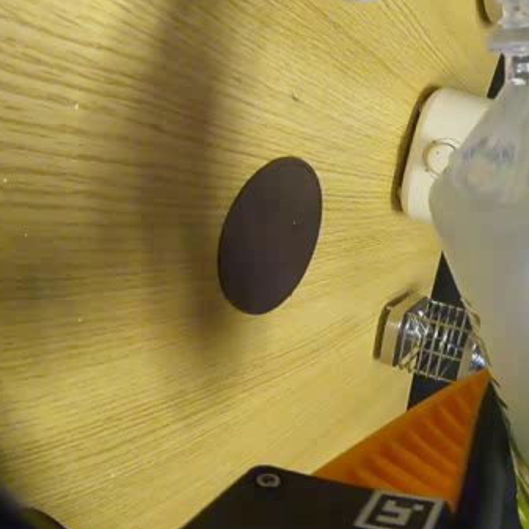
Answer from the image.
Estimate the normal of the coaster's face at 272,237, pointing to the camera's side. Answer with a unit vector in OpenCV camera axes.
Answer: [0.79, 0.28, -0.55]
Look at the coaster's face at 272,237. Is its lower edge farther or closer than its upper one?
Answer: Farther
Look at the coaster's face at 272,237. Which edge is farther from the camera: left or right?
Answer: The right edge
